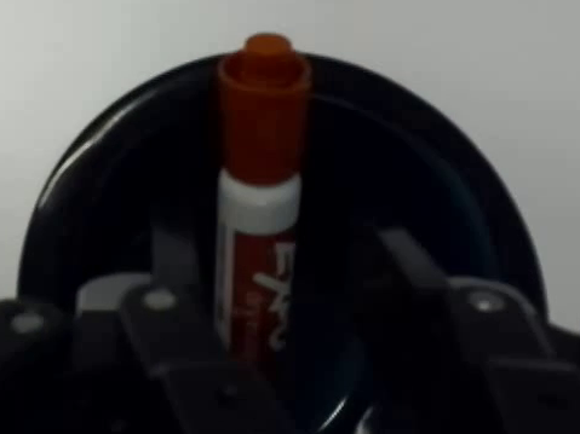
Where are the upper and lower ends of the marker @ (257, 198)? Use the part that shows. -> (266, 33) and (249, 364)
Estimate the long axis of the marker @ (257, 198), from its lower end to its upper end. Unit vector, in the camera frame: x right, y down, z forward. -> x=0.07, y=-0.87, z=-0.50
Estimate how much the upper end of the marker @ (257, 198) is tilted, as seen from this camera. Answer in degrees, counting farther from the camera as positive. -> -30
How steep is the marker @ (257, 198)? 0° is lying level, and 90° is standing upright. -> 40 deg
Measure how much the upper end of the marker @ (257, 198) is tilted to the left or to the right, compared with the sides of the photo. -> 3 deg right
